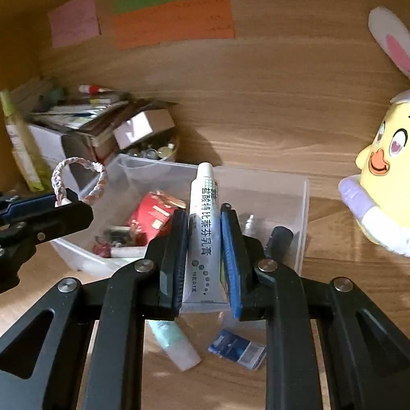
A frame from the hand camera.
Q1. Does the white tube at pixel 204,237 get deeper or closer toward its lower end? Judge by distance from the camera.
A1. Closer

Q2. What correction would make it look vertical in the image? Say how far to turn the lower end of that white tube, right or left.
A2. 0°

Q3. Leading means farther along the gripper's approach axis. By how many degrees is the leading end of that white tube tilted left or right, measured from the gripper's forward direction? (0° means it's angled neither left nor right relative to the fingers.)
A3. 0°

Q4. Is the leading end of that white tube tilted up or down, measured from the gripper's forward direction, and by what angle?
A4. Up by 30°

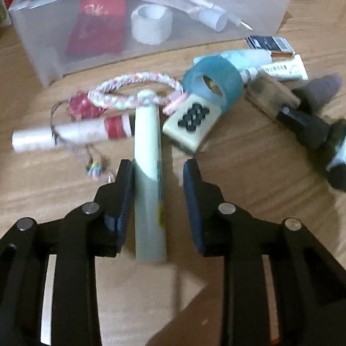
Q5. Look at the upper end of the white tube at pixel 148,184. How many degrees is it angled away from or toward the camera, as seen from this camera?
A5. Away from the camera by 14°

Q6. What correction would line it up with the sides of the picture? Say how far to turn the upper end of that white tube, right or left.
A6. Turn it right by 2°

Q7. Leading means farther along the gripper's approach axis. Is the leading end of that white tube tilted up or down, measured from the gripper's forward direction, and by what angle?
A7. Up by 43°

